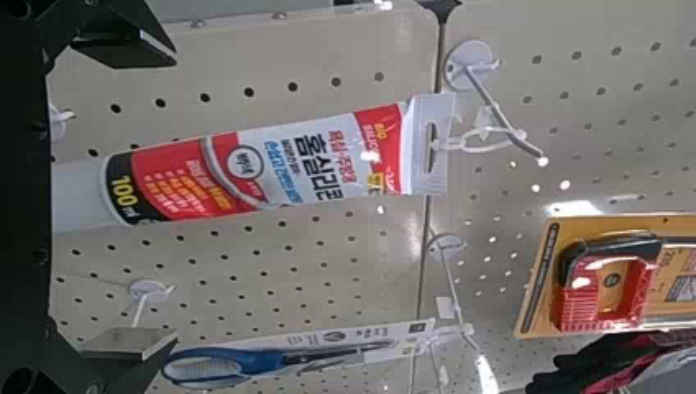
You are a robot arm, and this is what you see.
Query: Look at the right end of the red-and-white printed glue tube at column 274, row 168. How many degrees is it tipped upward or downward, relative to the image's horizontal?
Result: 8° upward.
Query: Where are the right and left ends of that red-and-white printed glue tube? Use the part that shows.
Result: column 459, row 140 and column 47, row 202
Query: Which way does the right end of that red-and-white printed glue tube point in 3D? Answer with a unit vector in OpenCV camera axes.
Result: (0.98, -0.16, 0.08)
